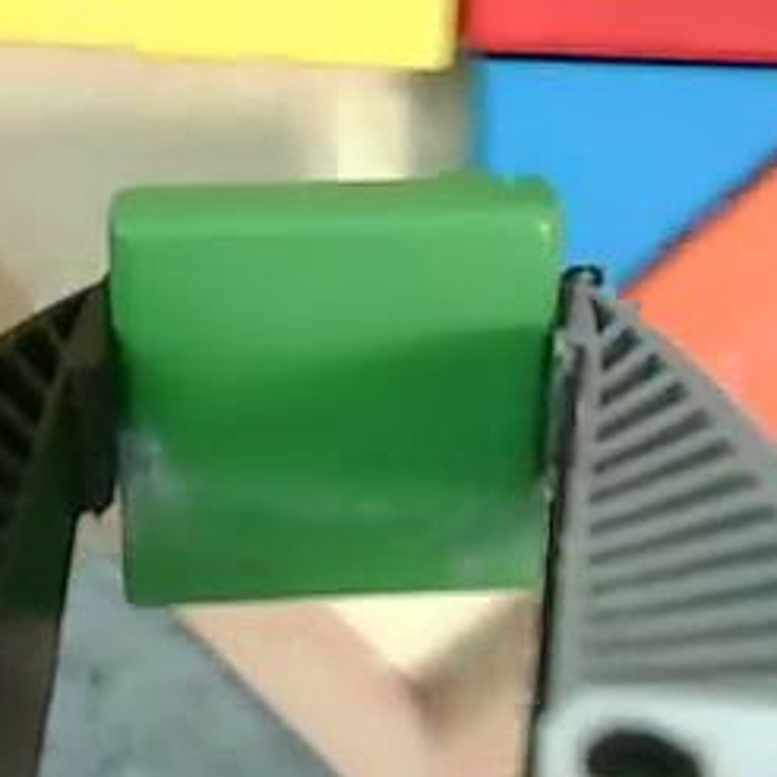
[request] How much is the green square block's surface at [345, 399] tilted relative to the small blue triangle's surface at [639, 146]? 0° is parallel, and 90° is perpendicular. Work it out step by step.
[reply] Normal (right, down, forward): (0.04, 0.47, -0.88)
Other normal: (-0.04, 0.44, -0.90)
Result: 5 deg.
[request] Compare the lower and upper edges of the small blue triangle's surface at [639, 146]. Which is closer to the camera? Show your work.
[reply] Normal (right, down, forward): (-0.04, 0.44, -0.90)
Result: Upper.
